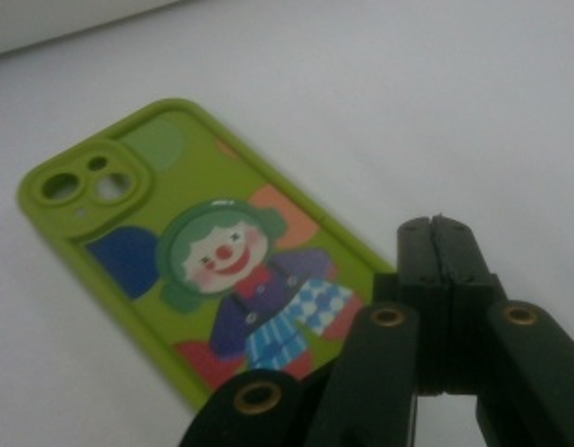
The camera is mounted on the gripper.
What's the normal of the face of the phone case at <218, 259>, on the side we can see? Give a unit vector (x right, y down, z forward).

x=-0.14, y=-0.48, z=-0.86

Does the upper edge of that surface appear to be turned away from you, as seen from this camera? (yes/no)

Yes.

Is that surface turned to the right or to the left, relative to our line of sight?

To the left.

